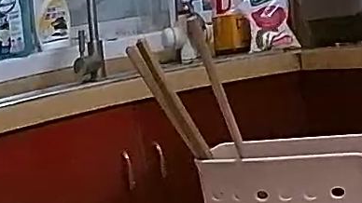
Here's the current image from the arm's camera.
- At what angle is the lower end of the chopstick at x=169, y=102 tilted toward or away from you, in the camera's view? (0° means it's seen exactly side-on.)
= 7 deg away
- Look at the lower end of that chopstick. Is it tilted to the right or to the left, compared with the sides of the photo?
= right
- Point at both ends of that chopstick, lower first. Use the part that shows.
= x=208, y=159 and x=132, y=45
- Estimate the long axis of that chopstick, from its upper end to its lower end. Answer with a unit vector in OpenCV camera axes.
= (0.56, 0.82, 0.13)
